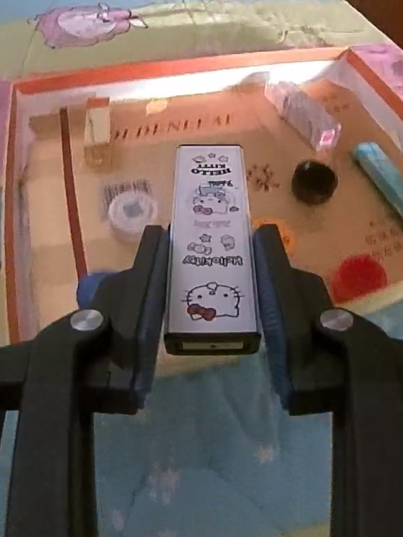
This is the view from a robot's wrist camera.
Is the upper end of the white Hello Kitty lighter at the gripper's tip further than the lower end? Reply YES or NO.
YES
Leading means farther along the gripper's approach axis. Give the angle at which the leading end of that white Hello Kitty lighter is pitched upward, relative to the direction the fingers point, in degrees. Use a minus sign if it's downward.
34
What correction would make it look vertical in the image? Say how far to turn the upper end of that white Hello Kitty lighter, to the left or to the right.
Turn it 2° right.
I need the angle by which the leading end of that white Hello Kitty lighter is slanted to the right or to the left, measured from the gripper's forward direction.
2° left.
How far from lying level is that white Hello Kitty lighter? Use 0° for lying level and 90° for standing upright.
10°.
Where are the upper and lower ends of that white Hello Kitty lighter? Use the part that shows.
(x=206, y=145) and (x=212, y=354)
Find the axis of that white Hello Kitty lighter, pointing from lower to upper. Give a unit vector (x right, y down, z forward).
(-0.01, -0.93, 0.37)
